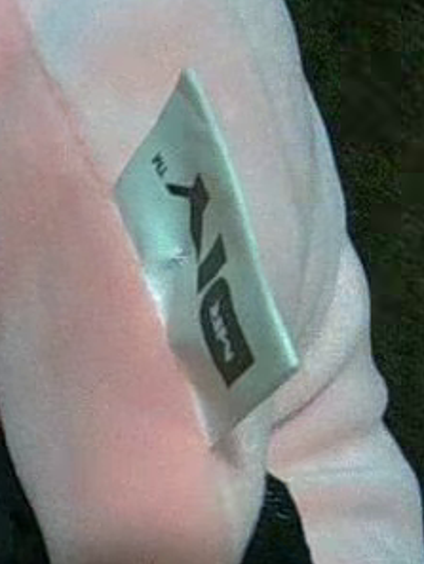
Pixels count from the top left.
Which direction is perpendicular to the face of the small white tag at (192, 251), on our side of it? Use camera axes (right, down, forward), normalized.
[-0.37, -0.16, -0.92]
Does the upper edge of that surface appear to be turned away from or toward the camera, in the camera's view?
Away.
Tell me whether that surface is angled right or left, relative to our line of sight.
Left.
